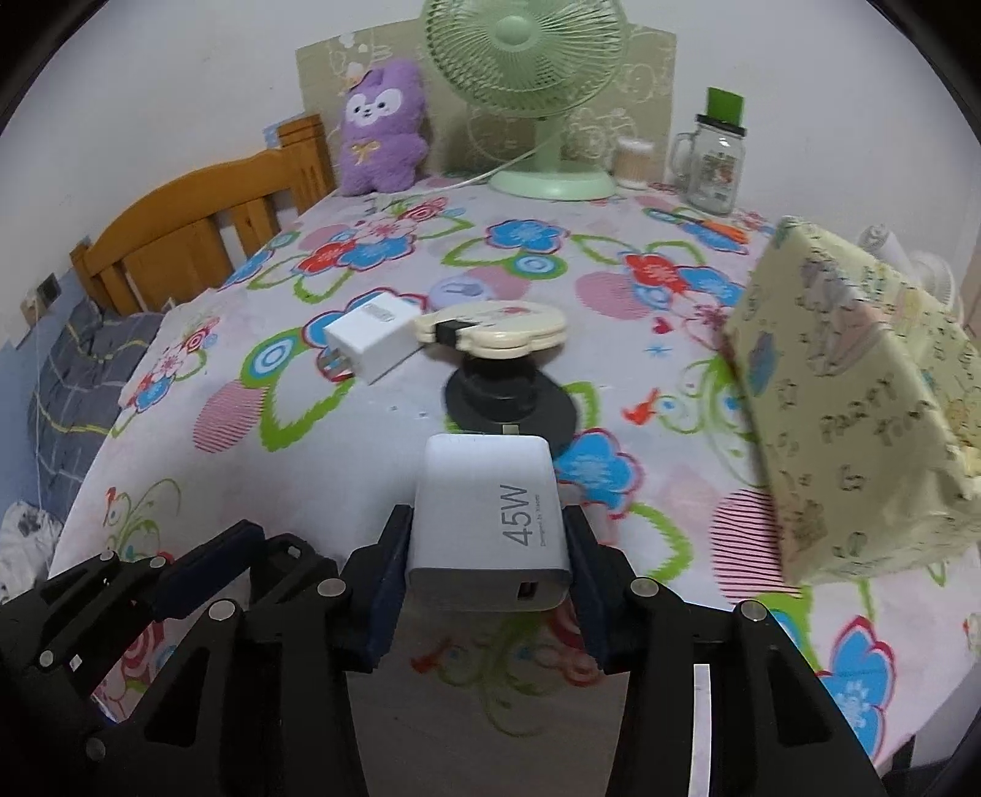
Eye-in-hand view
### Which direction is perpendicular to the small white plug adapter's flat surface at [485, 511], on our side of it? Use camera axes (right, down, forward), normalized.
[0.02, -0.82, -0.58]

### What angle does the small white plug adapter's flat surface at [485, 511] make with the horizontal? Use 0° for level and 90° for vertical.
12 deg

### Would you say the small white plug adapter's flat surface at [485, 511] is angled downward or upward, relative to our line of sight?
Up

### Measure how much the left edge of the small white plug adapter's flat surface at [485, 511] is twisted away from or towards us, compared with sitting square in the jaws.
1 deg towards

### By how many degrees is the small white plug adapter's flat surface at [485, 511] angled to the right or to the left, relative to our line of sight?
1 deg right

